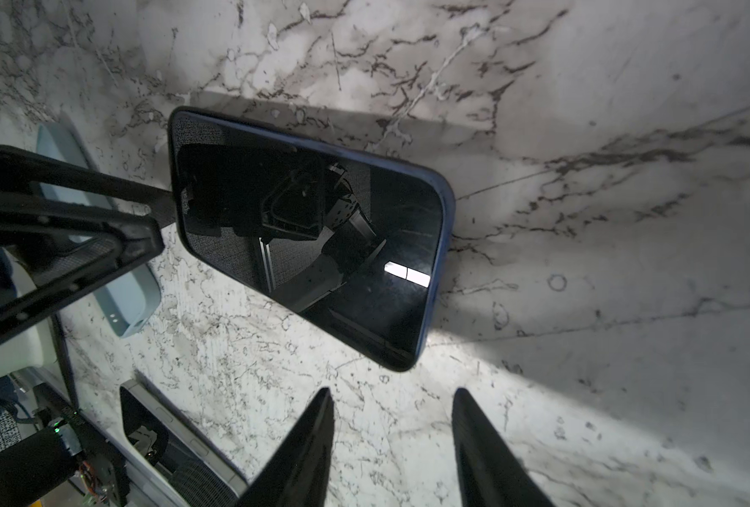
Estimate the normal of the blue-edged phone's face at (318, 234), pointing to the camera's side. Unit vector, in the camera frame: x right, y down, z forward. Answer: x=-0.51, y=0.28, z=-0.81
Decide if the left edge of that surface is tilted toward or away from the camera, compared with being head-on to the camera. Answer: Away.
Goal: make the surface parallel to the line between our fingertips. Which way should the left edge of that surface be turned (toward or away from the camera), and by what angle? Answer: Turn it toward the camera by 27°.
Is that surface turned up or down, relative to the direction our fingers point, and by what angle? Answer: Up by 10°.
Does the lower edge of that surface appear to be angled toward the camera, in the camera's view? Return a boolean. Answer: False
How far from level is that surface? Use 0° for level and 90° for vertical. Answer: 4°.
